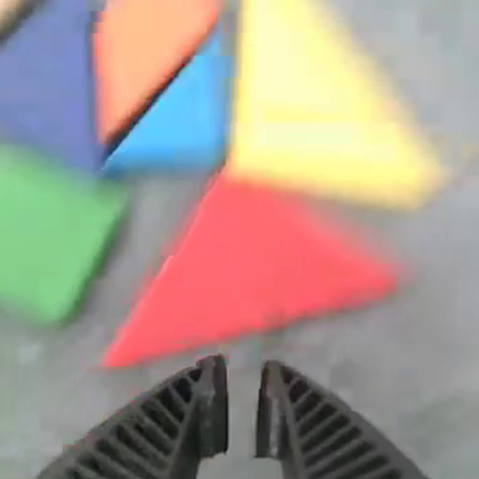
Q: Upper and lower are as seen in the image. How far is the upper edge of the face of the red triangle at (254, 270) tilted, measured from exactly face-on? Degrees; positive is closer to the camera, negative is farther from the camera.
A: -14
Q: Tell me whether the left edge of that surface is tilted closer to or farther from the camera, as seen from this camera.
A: closer to the camera
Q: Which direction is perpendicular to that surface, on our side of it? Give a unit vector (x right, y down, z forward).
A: [0.23, -0.28, -0.93]
